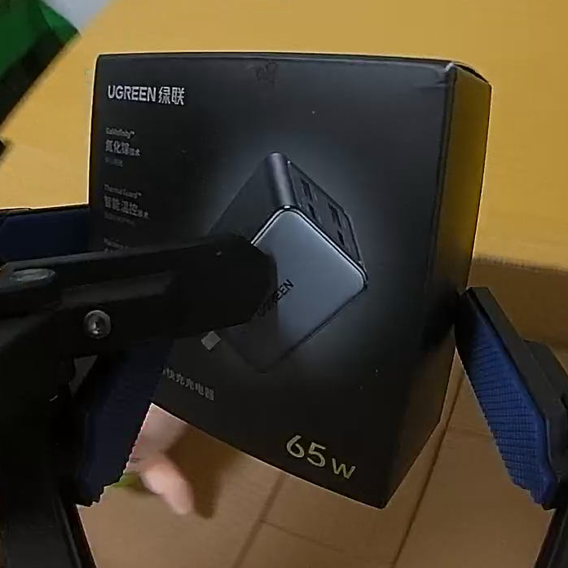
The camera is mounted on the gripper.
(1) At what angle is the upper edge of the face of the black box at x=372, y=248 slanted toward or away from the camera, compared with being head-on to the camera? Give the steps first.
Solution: Normal (right, down, forward): x=-0.48, y=0.22, z=-0.85
Result: toward the camera by 10 deg
